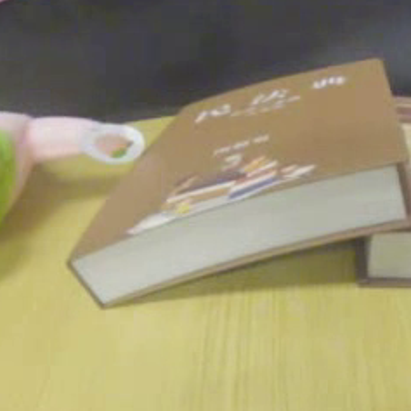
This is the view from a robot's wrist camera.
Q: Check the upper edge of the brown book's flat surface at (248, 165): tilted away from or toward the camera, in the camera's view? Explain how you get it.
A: Normal (right, down, forward): [-0.38, -0.83, -0.41]
Result: Away from the camera.
